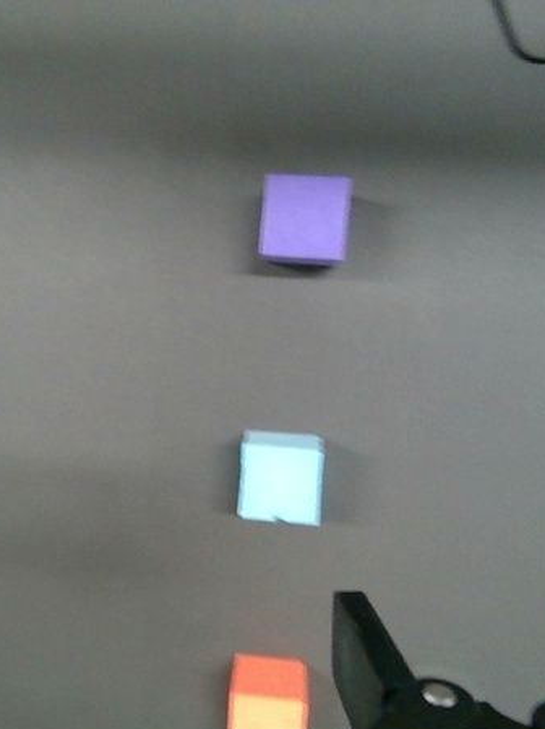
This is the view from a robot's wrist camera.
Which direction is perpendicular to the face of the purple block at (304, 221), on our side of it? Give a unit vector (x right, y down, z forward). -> [-0.04, 0.07, -1.00]
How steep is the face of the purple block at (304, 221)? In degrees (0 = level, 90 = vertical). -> 1 deg
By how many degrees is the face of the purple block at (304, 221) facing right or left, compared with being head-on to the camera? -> 0 deg
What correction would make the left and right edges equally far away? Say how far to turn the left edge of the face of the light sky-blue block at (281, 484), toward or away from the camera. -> Turn it away from the camera by 1 deg
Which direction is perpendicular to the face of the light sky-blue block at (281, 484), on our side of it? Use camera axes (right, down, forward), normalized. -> [0.01, 0.00, -1.00]
